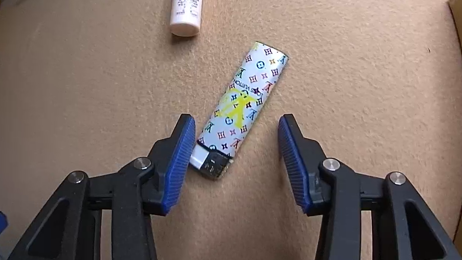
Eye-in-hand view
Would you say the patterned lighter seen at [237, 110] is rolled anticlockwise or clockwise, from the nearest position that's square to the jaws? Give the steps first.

Ends: upper [273, 47]; lower [200, 172]
Axis, lower to upper (right, down, forward): [0.50, -0.86, -0.12]
Fingers: [0.02, -0.53, 0.85]
Result: Clockwise

